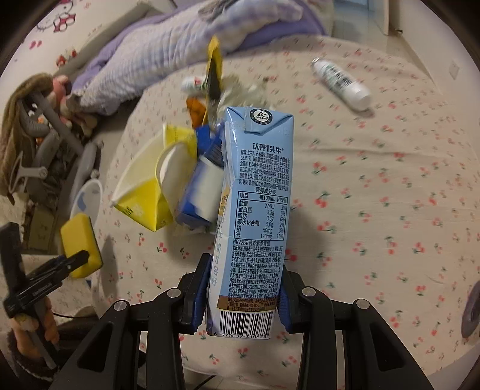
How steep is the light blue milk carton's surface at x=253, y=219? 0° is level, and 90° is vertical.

28 deg.

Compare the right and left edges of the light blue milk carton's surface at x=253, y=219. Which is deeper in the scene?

The right edge.

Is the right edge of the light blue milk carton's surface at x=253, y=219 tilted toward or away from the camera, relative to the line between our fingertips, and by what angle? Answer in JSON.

{"direction": "away", "degrees": 5}

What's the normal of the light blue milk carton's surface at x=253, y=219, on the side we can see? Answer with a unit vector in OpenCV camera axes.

(0.08, -0.08, -0.99)

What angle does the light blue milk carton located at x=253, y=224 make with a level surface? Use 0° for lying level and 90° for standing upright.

15 deg.

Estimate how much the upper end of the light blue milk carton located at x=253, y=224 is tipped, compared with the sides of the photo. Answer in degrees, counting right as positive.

5

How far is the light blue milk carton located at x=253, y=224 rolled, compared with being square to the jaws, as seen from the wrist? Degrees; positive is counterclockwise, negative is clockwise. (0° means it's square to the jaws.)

-5

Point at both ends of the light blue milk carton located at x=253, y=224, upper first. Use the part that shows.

x=262, y=107 and x=240, y=339

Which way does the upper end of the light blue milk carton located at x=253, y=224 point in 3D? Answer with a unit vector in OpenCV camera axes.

(0.09, -0.99, 0.08)

